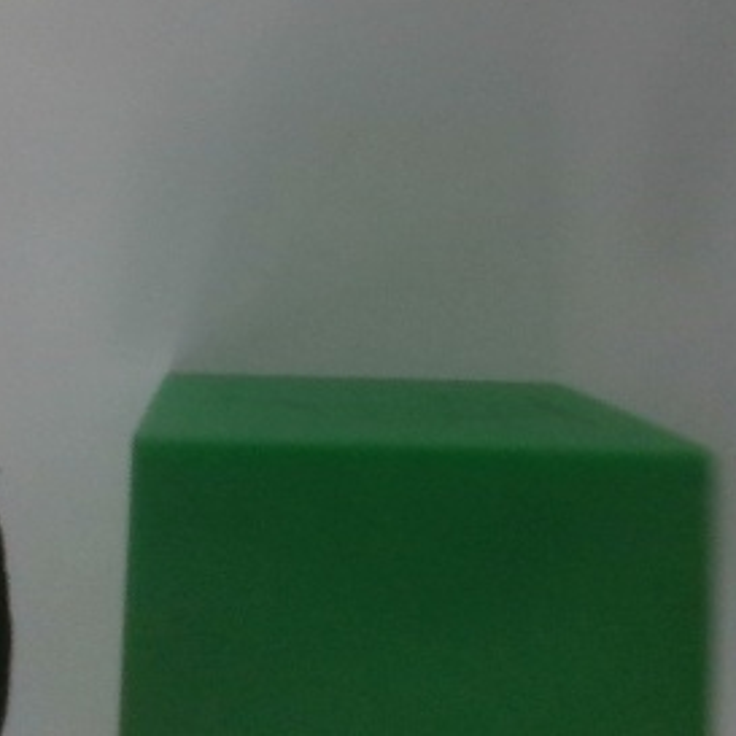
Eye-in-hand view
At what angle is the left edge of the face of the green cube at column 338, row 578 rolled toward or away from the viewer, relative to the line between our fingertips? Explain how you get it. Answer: Normal (right, down, forward): x=0.11, y=0.07, z=-0.99
Line between the fingertips: x=1.00, y=-0.05, z=0.01
Result: 5° toward.
